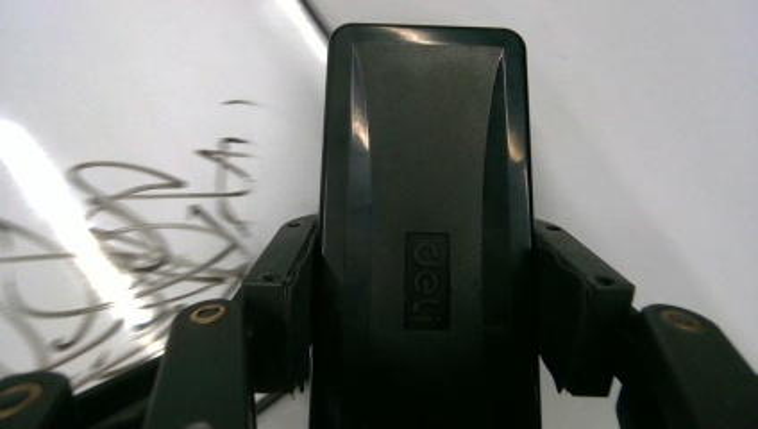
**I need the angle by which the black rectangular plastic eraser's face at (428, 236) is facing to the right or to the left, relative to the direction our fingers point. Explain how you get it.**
Normal (right, down, forward): (0.01, -0.15, -0.99)
Fingers: (-0.01, -0.31, 0.95)
Result: 0 degrees

